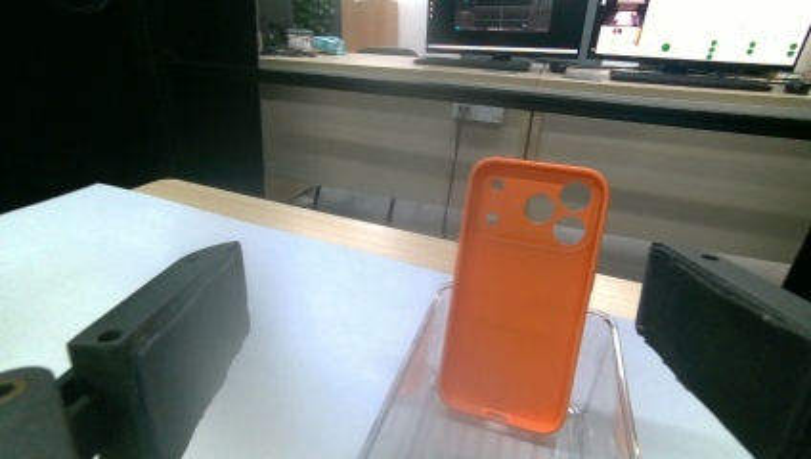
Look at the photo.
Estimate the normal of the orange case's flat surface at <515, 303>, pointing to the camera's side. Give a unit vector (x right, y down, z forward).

x=-0.27, y=0.06, z=-0.96

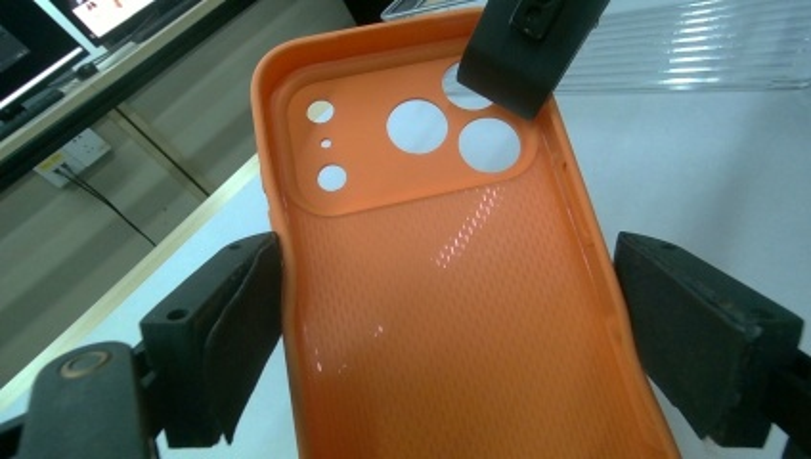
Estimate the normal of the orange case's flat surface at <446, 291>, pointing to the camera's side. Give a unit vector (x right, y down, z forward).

x=-0.01, y=-0.28, z=-0.96

